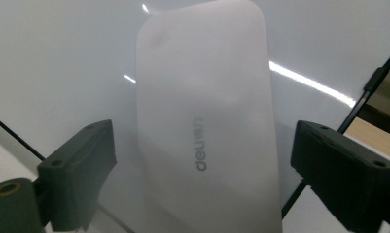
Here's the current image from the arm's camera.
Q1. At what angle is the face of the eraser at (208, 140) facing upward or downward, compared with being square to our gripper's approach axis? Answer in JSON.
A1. {"direction": "up", "degrees": 17}

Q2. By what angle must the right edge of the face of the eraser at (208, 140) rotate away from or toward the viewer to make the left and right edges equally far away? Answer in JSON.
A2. {"turn": "away", "degrees": 7}

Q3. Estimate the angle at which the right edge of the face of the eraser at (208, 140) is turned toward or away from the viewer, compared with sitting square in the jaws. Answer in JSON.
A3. {"direction": "toward", "degrees": 14}

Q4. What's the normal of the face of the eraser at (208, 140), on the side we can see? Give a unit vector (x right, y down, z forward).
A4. (-0.19, 0.01, -0.98)

